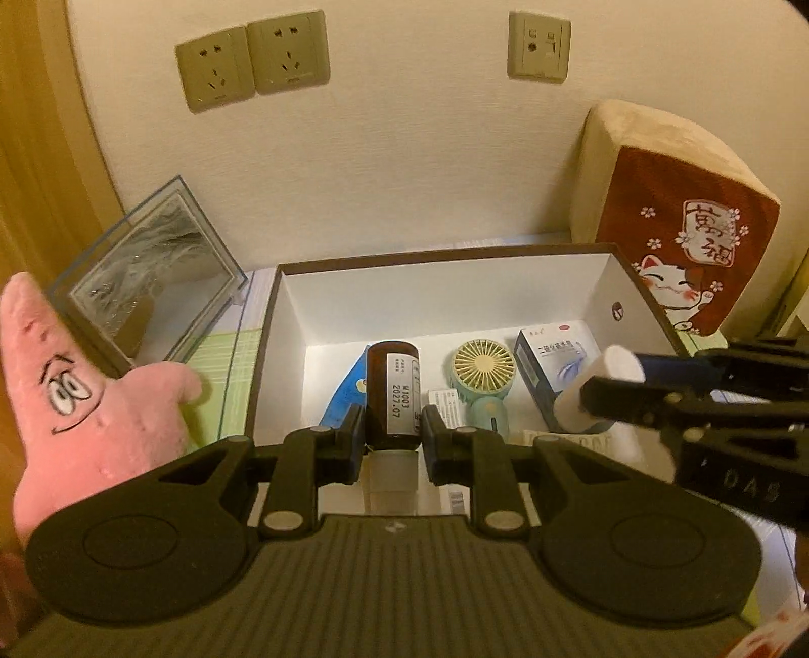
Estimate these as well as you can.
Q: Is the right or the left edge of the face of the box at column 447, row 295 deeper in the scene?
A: Right
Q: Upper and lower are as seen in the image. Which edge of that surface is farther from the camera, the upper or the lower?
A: Lower
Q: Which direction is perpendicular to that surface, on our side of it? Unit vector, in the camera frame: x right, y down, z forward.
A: [0.09, 0.75, -0.66]
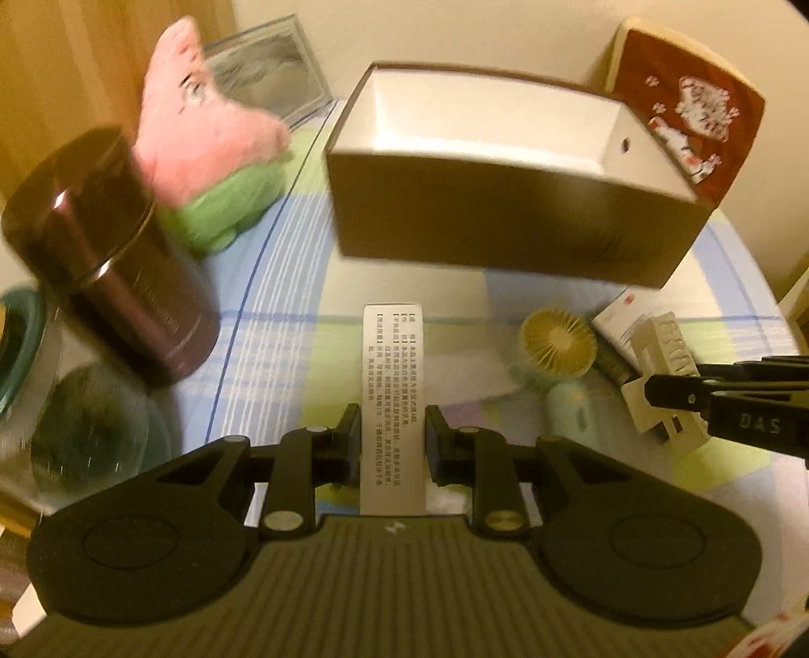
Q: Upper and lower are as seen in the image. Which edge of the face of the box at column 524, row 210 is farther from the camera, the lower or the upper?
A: Lower
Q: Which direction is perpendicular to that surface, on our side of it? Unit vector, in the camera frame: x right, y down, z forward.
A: [-0.09, 0.85, -0.52]
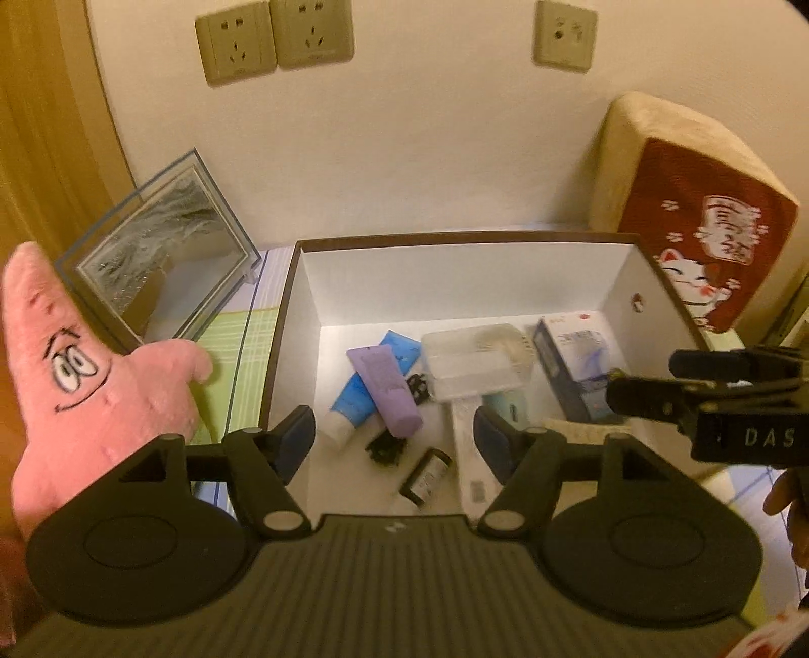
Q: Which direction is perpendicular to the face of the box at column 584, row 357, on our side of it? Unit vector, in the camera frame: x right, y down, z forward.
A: [0.02, -0.64, -0.77]
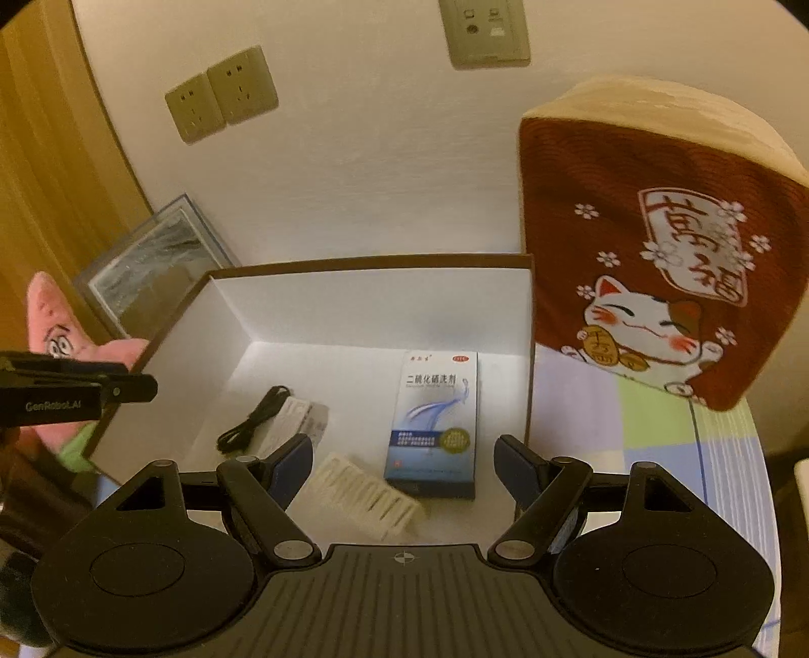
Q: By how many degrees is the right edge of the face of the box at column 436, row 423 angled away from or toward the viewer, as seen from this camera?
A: 7° toward
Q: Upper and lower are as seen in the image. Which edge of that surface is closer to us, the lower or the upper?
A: Lower
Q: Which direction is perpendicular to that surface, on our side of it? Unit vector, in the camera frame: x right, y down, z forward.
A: [-0.17, -0.69, -0.70]
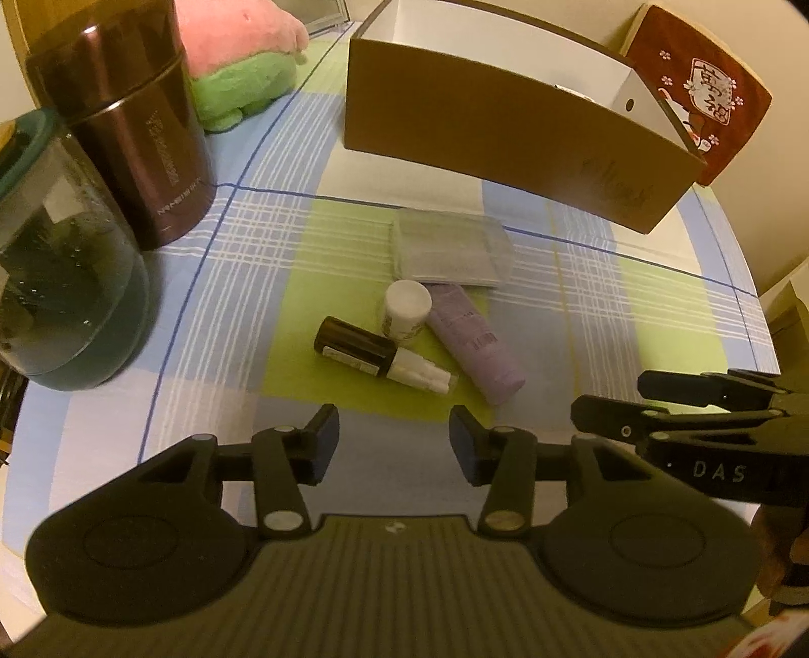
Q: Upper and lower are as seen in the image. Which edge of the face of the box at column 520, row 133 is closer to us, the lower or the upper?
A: Upper
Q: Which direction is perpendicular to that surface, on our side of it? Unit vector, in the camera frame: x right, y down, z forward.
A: [-0.16, 0.90, -0.41]
